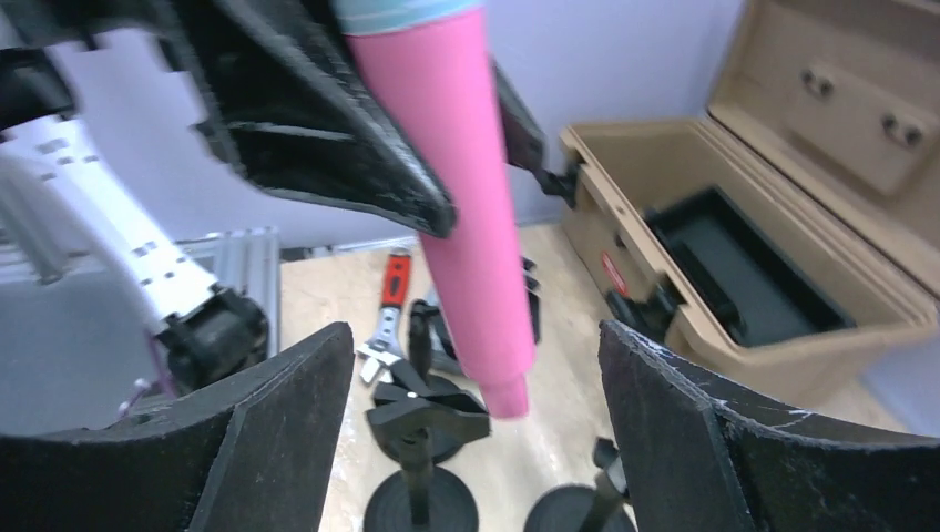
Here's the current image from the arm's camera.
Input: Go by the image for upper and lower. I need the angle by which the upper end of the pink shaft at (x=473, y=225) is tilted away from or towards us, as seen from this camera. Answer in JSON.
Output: {"direction": "towards", "degrees": 37}
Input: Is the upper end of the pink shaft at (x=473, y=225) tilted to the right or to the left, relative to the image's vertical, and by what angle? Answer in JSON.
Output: {"direction": "left", "degrees": 10}
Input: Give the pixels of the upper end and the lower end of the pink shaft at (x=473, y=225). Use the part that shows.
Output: (x=438, y=17) and (x=506, y=419)
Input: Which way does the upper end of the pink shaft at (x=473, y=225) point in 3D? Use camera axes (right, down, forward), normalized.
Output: (-0.15, -0.80, -0.58)
